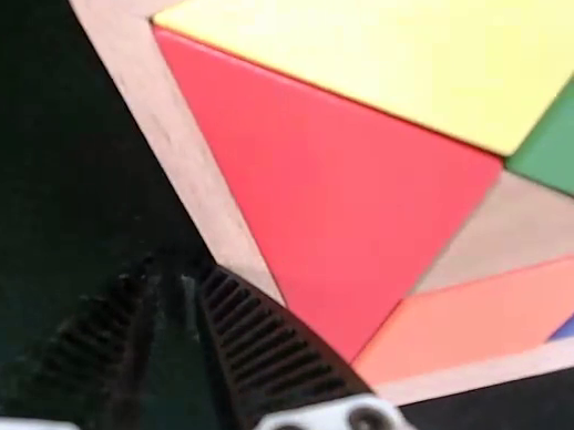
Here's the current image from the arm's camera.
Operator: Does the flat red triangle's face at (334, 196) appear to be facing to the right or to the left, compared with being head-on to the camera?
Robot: Right
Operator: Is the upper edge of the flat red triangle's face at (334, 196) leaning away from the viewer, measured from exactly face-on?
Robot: No
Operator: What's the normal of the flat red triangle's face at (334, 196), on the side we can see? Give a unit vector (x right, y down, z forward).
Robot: x=0.12, y=0.53, z=-0.84
